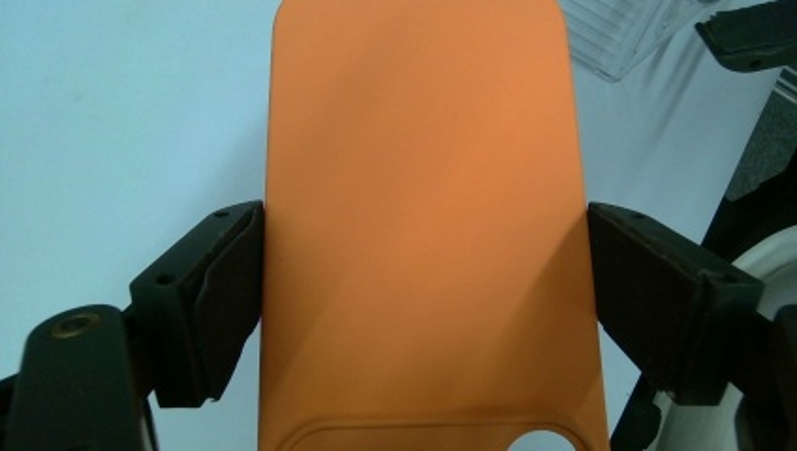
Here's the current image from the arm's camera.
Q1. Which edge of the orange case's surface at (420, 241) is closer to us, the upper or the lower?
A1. lower

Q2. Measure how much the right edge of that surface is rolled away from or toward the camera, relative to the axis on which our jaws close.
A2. away by 1 deg

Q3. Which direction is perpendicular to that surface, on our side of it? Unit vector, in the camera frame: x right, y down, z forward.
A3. x=0.02, y=-0.18, z=-0.98

